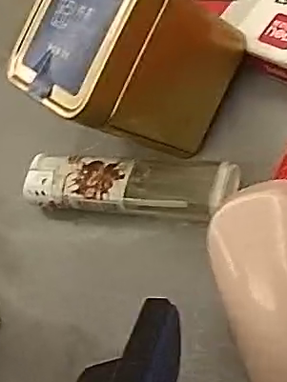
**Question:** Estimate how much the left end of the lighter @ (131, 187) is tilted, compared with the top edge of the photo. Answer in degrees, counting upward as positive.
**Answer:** 3

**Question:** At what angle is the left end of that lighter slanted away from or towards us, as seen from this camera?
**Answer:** Away by 35 degrees

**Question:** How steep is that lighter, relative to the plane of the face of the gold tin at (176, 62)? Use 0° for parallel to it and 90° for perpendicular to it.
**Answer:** 64 degrees

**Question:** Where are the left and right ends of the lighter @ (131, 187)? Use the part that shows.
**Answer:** (22, 182) and (241, 192)

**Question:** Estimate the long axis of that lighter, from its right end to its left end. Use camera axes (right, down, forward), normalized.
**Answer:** (-0.85, -0.04, 0.53)

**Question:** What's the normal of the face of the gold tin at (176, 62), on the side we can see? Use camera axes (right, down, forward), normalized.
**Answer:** (0.62, 0.40, -0.68)

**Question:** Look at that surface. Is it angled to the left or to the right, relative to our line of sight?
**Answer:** Right

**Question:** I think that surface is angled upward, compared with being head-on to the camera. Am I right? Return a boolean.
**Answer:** False

